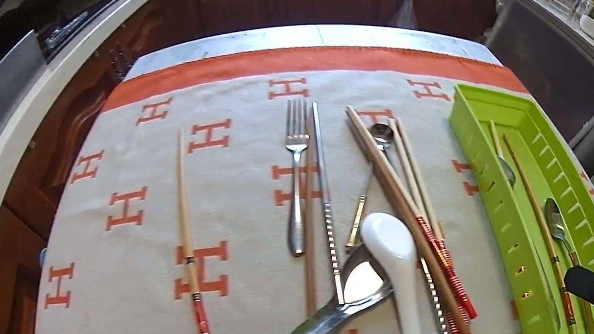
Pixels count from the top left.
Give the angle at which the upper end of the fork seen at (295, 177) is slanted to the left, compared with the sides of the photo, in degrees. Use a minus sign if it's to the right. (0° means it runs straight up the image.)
-1
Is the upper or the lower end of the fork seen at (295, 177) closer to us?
the lower end
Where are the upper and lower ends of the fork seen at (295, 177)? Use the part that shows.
(298, 99) and (296, 256)
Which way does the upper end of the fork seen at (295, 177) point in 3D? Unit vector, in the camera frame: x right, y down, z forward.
x=0.00, y=-0.75, z=0.67
